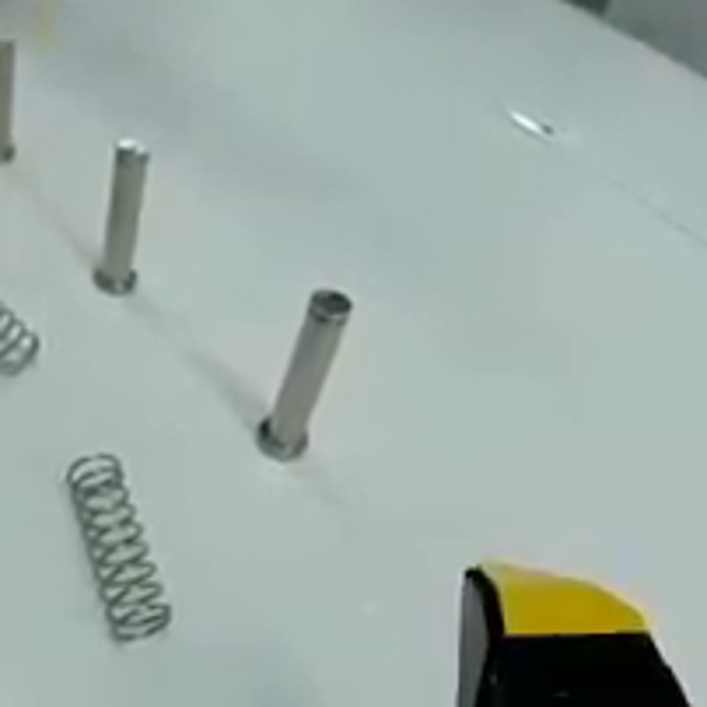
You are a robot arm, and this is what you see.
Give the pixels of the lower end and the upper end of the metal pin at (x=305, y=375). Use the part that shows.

(x=274, y=457) and (x=335, y=291)

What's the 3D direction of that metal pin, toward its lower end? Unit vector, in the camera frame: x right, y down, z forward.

[-0.29, 0.73, 0.62]

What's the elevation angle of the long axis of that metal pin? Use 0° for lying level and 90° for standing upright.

90 deg

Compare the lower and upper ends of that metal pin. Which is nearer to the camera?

upper

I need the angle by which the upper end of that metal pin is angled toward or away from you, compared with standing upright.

0 deg

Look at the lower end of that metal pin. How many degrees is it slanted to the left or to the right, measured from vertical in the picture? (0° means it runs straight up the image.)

20 deg left

